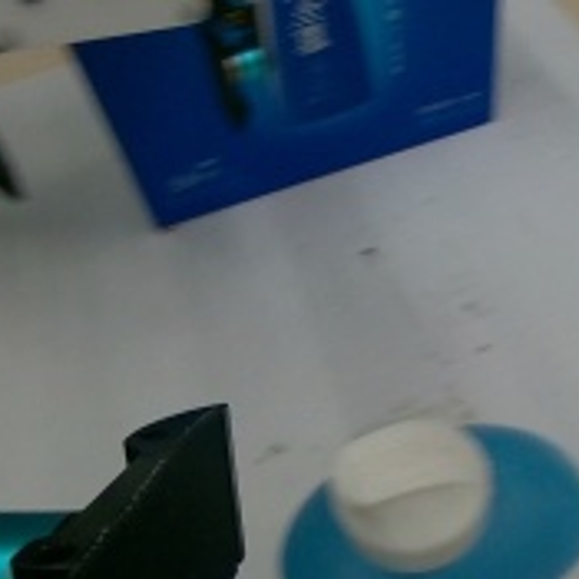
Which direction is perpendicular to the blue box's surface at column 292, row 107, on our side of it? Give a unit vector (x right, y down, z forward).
x=0.31, y=0.66, z=-0.69
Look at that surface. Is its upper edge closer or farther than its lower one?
closer
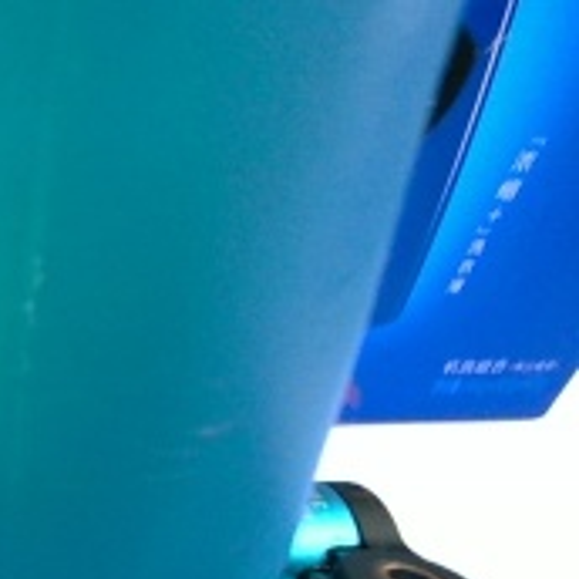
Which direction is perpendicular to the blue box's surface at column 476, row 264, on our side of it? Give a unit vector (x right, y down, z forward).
x=0.47, y=0.45, z=-0.76
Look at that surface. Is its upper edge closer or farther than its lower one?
closer
